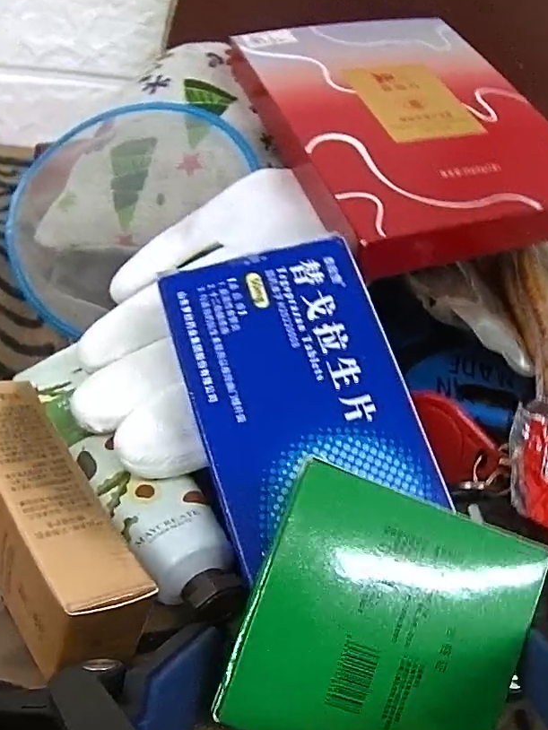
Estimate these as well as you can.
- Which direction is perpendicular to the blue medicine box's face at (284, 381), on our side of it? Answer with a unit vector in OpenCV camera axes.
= x=0.06, y=-0.43, z=-0.90
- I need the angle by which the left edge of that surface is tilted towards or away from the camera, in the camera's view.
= 5 deg towards the camera
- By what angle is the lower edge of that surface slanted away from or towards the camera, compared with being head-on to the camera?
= 24 deg towards the camera
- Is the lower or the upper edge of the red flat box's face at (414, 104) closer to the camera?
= the lower edge
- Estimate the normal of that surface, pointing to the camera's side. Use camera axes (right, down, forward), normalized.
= x=0.00, y=-0.56, z=-0.83
